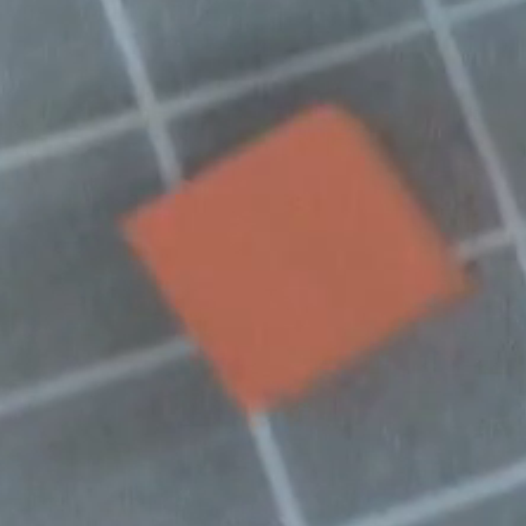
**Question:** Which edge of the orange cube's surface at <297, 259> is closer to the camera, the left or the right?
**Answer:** the right edge

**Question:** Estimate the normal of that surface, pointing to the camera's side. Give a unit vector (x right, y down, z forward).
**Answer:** (-0.21, -0.05, -0.98)

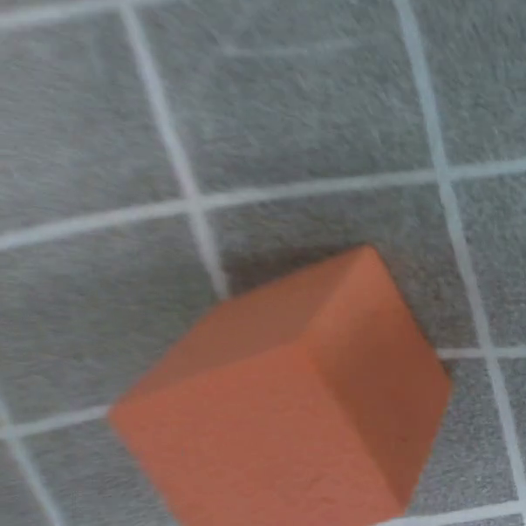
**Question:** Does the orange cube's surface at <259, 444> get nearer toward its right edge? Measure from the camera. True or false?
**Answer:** true

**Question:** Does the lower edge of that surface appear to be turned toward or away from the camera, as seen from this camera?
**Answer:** away from the camera

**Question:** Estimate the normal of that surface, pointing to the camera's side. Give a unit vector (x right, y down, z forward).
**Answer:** (-0.38, 0.35, -0.86)

